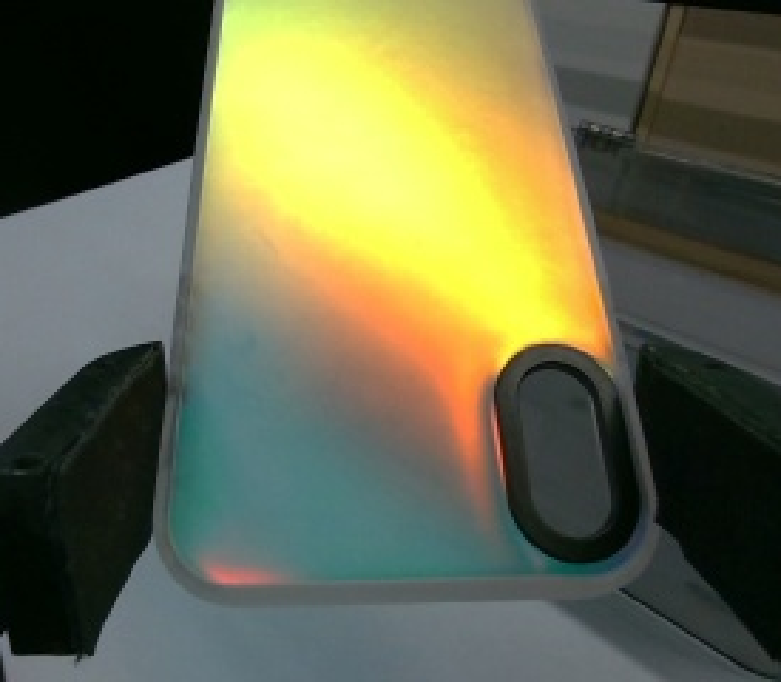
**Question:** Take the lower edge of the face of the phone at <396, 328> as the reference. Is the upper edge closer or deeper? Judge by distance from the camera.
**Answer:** deeper

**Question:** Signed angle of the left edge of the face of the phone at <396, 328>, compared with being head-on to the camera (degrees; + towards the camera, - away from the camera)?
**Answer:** 4

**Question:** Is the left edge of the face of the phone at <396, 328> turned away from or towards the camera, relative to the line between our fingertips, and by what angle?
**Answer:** 1° away

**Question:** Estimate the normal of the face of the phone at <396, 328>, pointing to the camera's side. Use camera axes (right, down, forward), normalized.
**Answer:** [0.06, -0.34, -0.94]

